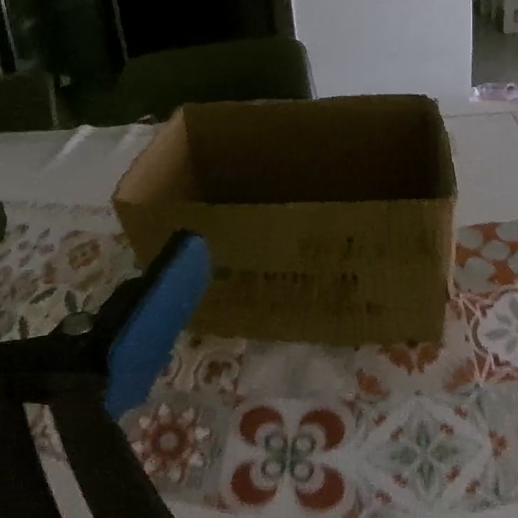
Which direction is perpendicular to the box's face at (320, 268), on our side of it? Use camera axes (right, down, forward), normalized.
[-0.23, 0.73, -0.64]
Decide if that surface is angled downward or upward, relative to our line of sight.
down
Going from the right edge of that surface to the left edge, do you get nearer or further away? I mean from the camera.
further away
